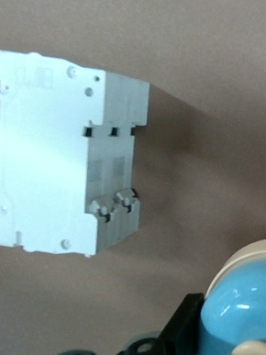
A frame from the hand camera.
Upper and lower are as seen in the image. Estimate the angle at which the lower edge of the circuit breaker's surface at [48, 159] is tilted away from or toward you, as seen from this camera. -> 7 degrees away from me
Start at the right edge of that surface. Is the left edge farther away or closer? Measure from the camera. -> farther away
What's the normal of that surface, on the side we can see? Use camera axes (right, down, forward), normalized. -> (-0.45, 0.14, -0.88)
